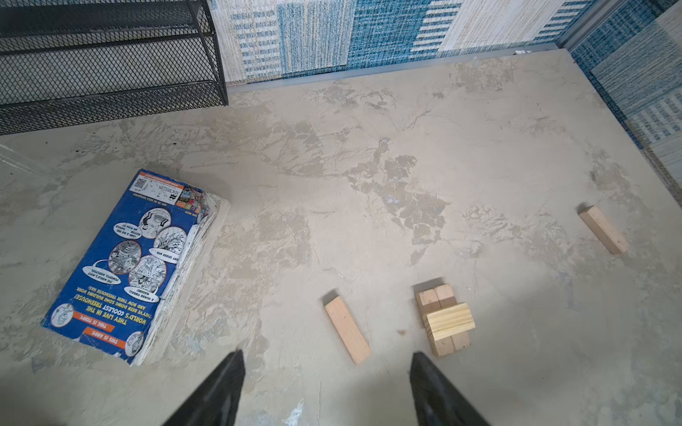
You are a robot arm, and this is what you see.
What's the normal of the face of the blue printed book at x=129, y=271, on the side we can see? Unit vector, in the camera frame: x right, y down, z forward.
(0.10, -0.33, -0.94)
